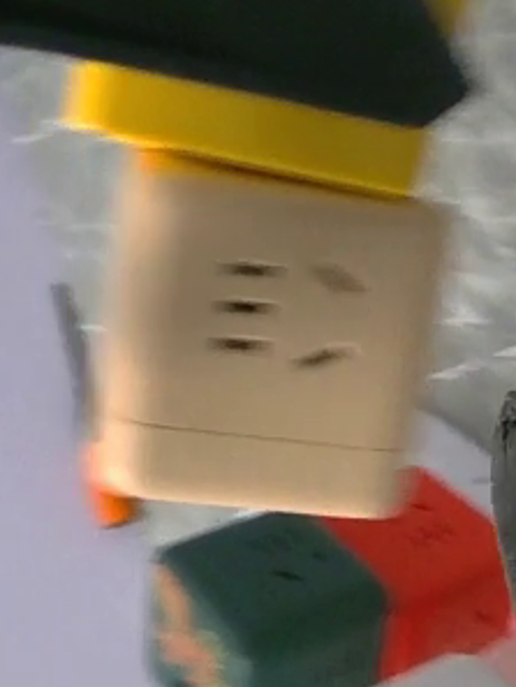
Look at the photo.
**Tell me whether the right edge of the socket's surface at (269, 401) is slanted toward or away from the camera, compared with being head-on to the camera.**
Away from the camera

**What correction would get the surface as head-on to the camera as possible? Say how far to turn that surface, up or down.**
Turn it 22 degrees up

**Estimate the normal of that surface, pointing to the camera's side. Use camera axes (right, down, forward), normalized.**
x=0.14, y=0.32, z=-0.94

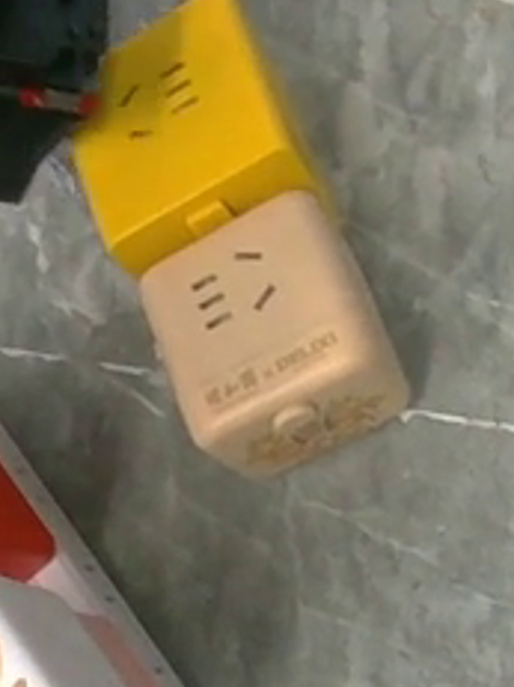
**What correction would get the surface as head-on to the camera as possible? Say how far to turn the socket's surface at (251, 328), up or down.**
Turn it 19 degrees down

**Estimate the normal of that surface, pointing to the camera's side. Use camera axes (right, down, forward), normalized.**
x=-0.29, y=-0.30, z=-0.91

